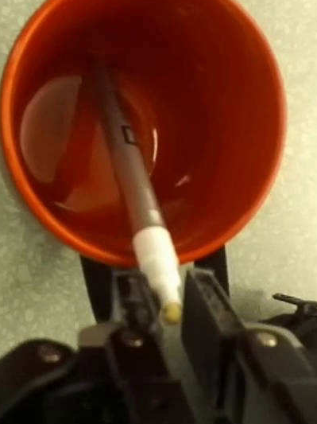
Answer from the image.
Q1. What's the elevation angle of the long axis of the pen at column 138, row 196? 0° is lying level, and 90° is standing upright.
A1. 42 degrees

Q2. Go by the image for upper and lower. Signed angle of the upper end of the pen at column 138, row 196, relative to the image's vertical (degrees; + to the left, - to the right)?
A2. 17

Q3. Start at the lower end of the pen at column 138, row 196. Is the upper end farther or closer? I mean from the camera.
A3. farther

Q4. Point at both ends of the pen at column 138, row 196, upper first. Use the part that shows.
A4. column 101, row 71 and column 176, row 320

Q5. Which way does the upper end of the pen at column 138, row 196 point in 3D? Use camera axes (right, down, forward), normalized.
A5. (-0.24, -0.76, 0.60)

